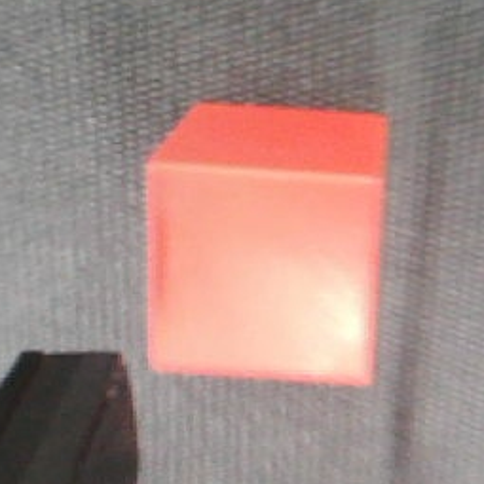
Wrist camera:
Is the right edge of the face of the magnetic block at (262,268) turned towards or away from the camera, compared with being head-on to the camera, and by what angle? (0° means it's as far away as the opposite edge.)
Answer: 9° towards the camera
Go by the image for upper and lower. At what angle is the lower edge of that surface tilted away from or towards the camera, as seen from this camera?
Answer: 22° away from the camera
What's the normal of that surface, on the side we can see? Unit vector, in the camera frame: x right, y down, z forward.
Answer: x=-0.17, y=0.34, z=-0.93
